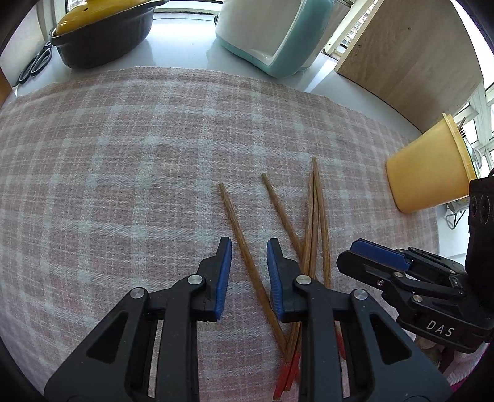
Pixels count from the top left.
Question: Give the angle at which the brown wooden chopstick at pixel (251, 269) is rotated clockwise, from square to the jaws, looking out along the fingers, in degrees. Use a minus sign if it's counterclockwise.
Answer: -23

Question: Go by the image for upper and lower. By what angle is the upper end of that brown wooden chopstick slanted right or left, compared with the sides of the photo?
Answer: left by 21°

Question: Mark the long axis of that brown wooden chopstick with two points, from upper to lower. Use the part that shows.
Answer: (220, 183) and (286, 351)

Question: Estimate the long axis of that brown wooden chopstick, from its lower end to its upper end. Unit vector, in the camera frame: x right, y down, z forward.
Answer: (-0.35, -0.92, 0.17)

